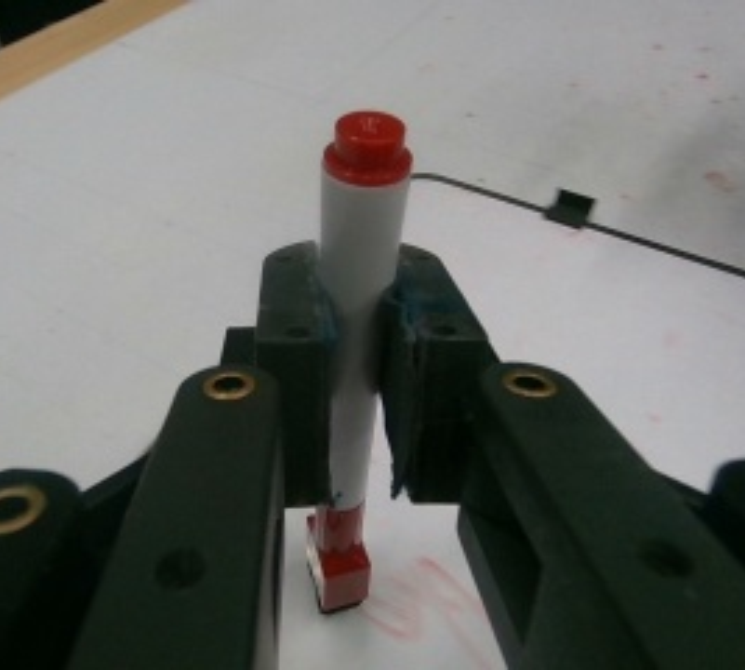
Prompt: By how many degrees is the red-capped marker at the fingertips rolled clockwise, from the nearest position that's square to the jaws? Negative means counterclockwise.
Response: 2

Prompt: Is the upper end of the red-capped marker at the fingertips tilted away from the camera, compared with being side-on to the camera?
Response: No.

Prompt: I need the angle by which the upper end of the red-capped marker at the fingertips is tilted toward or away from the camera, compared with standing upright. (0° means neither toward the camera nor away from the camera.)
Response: Away by 20°.

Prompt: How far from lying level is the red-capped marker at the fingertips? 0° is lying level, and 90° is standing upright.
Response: 70°.

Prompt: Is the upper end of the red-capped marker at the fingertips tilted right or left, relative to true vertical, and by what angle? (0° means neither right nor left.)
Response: Right by 1°.

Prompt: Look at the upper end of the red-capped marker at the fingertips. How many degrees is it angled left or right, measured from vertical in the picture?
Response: Right by 4°.

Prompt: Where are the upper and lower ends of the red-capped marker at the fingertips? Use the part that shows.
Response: (x=369, y=112) and (x=336, y=611)

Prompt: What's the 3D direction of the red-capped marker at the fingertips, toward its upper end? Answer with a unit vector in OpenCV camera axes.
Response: [0.07, -0.88, -0.47]

